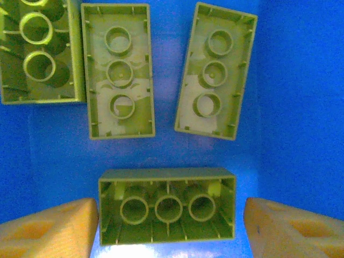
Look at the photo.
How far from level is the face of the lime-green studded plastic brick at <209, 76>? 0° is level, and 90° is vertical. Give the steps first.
Normal (right, down, forward): (0.12, 0.08, -0.99)
Up: (0.11, 0.06, -0.99)
Result: 1°
